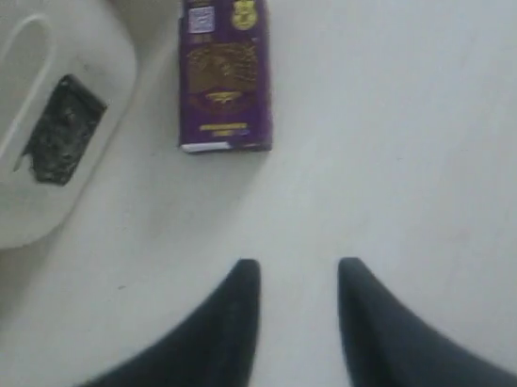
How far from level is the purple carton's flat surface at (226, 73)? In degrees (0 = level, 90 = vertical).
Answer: 7°
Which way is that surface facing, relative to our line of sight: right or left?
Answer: left
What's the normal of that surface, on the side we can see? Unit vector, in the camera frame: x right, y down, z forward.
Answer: [-0.16, -0.05, -0.99]
